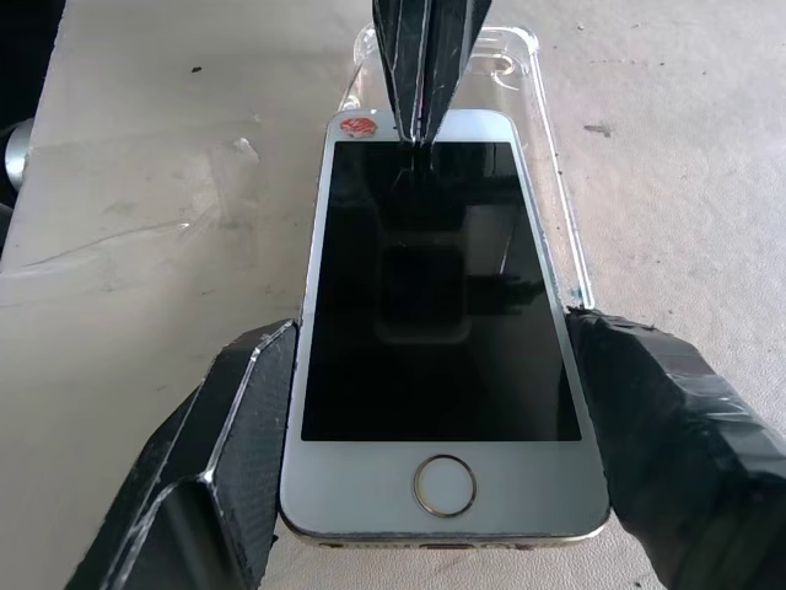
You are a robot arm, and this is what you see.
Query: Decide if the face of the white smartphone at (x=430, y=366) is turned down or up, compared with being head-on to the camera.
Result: Up.
